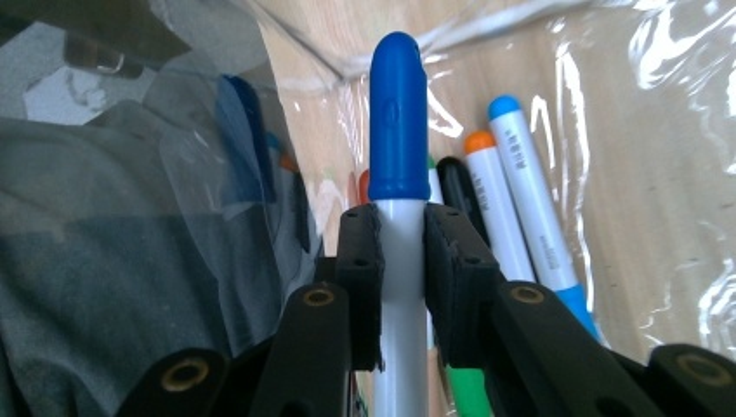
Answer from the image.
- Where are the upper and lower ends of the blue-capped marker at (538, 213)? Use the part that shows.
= (497, 97) and (582, 340)
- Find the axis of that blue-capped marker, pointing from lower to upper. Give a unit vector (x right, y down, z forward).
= (-0.29, -0.95, 0.11)
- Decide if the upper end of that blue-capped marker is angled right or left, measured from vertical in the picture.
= left
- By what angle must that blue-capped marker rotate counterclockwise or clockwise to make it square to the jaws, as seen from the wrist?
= turn it 19 deg clockwise
